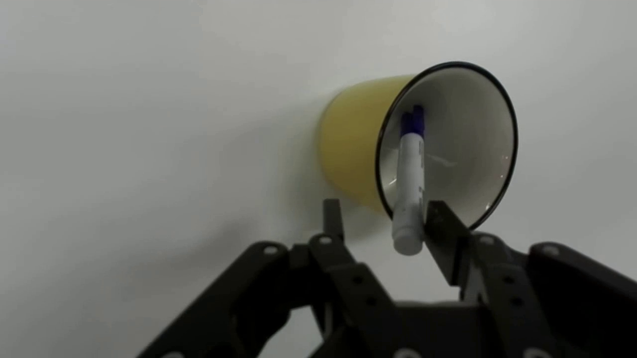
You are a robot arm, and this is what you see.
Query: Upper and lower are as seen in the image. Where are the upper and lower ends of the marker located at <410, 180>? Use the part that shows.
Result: <413, 106> and <407, 255>
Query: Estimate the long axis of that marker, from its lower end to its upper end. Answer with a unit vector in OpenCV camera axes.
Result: x=0.22, y=-0.62, z=0.76
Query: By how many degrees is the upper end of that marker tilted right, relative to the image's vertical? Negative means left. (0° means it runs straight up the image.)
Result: 2
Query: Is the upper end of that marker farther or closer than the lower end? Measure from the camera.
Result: farther
